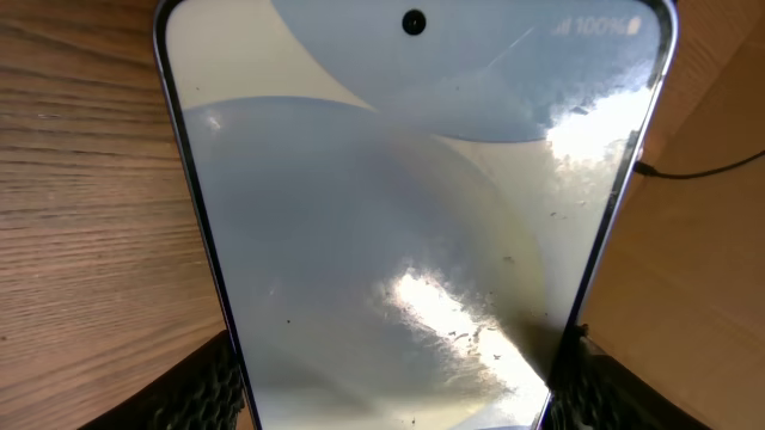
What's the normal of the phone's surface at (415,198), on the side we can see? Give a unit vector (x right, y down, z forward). (-0.02, 0.43, -0.90)
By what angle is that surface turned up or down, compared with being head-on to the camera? Down by 23 degrees.
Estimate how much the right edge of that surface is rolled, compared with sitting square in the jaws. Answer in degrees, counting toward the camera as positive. 1
